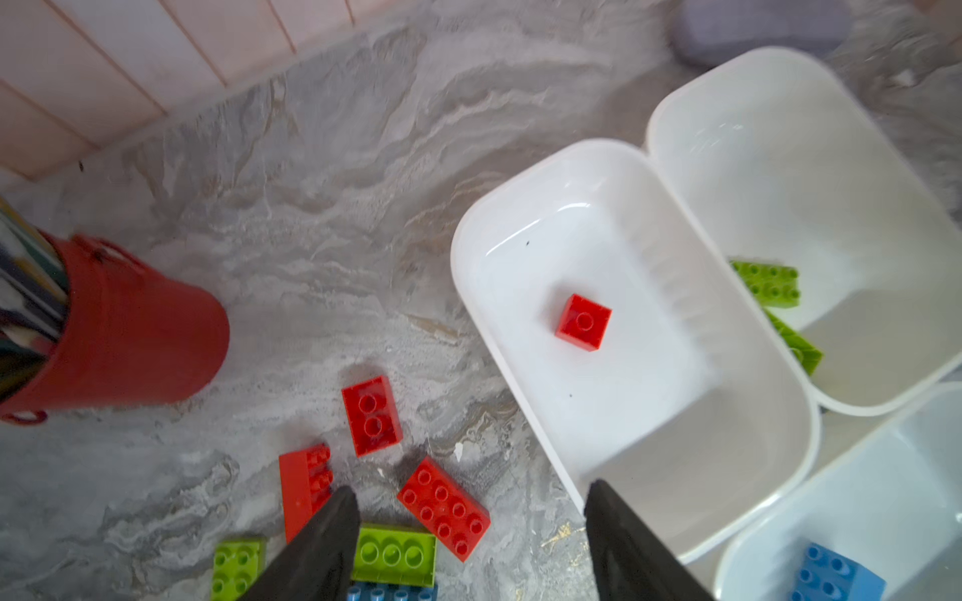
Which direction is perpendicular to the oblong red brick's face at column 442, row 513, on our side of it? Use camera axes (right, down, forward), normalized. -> (0.03, -0.24, -0.97)
